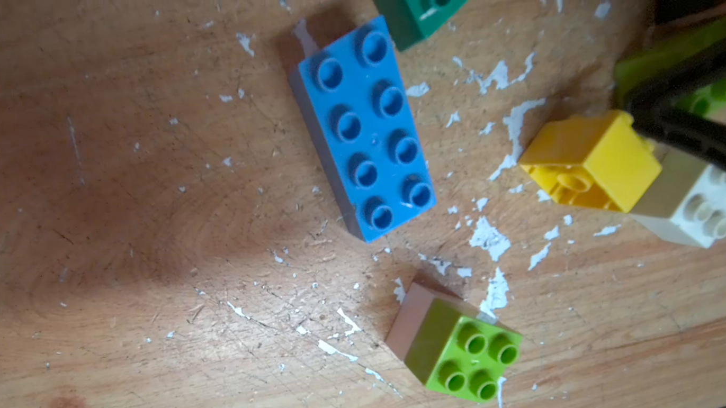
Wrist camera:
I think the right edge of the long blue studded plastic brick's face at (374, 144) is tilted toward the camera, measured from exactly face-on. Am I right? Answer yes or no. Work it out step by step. Normal (right, down, forward): [0.35, 0.11, -0.93]
Result: No
